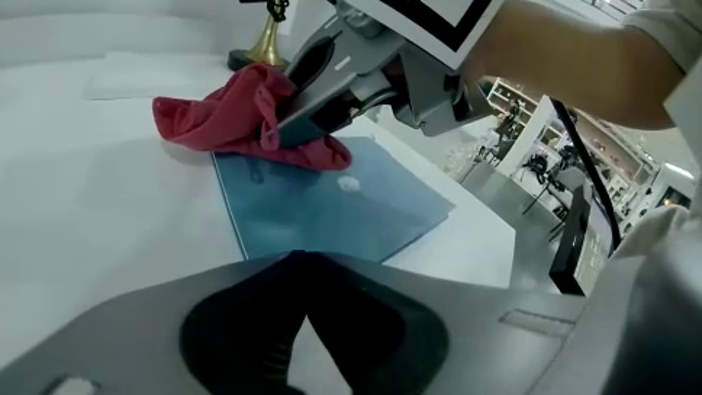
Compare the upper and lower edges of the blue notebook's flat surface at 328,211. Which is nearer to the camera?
The lower edge

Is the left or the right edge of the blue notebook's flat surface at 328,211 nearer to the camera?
The left edge

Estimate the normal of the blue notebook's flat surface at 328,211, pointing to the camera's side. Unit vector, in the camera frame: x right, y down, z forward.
(0.41, -0.69, -0.59)

